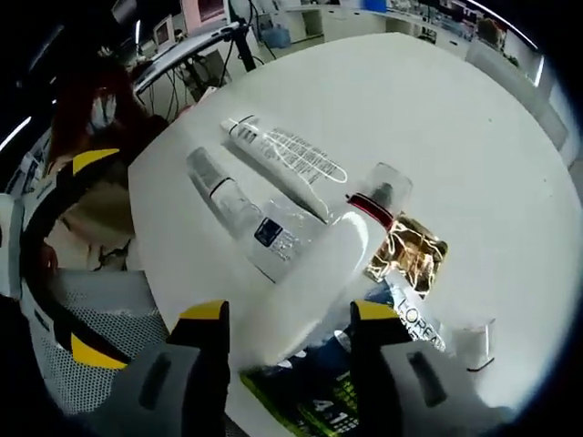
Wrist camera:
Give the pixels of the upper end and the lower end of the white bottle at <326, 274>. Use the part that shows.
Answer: <396, 171> and <242, 365>
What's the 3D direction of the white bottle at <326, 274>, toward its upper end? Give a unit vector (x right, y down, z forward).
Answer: [0.64, -0.75, 0.19]
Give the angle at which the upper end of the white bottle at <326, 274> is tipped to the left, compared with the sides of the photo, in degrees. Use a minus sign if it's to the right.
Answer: -39
